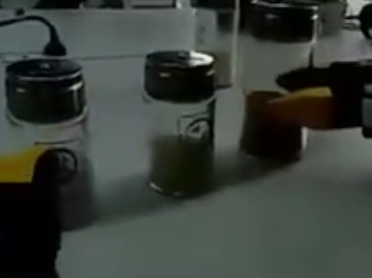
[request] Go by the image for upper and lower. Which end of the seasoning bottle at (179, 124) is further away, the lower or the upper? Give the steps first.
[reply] Ends: upper (174, 51); lower (187, 196)
Axis, lower to upper (right, down, forward): x=-0.07, y=-0.91, z=-0.40
Result: the lower end
